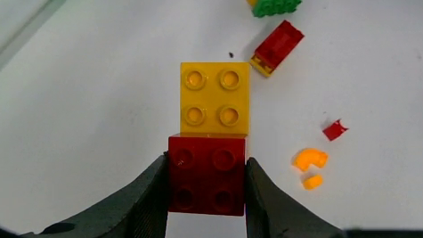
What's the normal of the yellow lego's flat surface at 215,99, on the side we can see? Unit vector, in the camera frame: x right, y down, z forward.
x=-0.15, y=-0.01, z=-0.99

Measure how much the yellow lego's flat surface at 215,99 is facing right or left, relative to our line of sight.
8 degrees left.

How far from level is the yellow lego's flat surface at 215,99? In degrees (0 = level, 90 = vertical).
30 degrees.

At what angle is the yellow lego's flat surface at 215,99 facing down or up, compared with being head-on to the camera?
4 degrees up.

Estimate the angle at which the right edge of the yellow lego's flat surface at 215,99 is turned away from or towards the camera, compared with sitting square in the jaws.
6 degrees towards.

